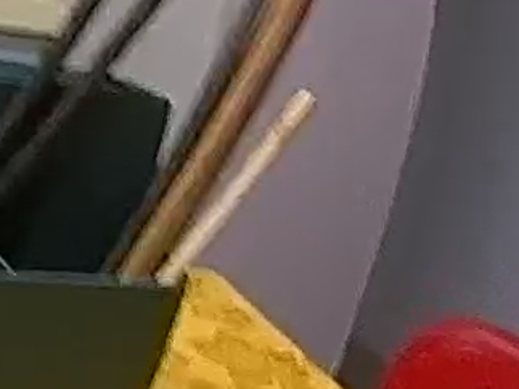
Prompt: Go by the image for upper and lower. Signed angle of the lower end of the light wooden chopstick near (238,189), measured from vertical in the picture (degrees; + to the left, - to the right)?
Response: 38

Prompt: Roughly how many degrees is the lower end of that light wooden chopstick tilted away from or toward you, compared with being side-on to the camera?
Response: toward by 13 deg

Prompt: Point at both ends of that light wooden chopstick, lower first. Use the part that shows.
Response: (161,284) and (310,91)

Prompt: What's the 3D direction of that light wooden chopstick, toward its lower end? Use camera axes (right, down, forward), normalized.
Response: x=-0.64, y=0.73, z=-0.23

